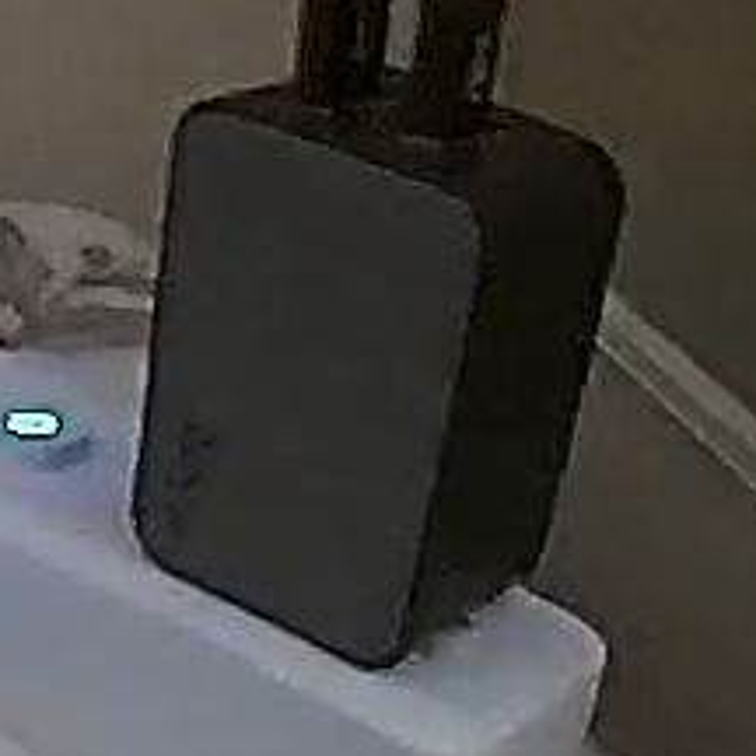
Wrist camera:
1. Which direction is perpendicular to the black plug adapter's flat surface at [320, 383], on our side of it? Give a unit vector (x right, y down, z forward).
(-0.46, 0.29, -0.84)
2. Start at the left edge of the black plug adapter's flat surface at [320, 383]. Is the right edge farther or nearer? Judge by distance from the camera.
Nearer.
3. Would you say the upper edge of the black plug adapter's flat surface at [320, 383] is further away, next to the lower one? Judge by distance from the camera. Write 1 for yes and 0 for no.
0
